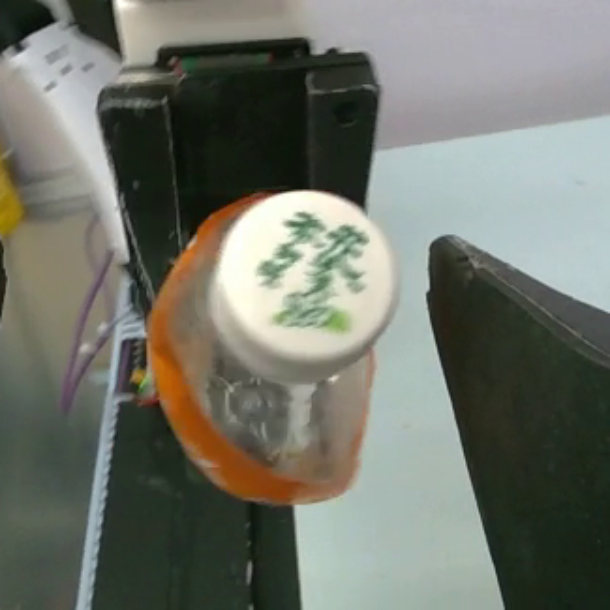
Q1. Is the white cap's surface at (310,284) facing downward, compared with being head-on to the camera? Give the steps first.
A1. Normal (right, down, forward): x=0.04, y=-0.21, z=-0.98
Result: no

